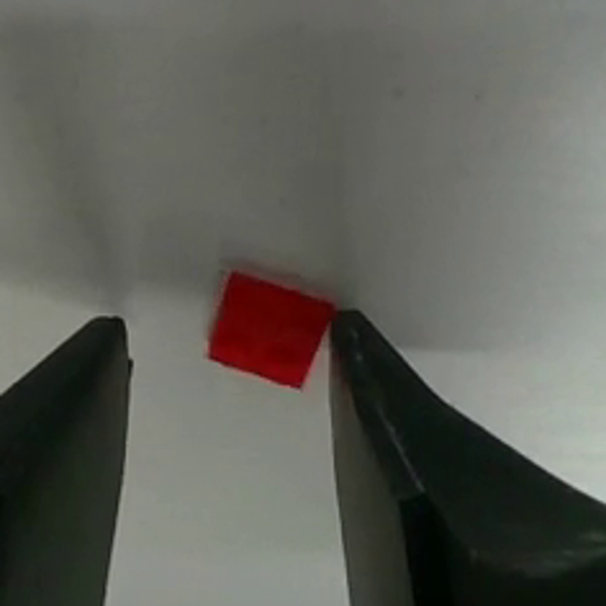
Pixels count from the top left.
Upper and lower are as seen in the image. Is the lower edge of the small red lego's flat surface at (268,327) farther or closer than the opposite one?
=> Farther
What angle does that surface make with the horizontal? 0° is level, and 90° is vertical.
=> 9 degrees
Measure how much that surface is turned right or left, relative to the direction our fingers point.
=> 10 degrees left
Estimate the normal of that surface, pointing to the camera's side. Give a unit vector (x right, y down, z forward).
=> (-0.13, 0.51, -0.85)
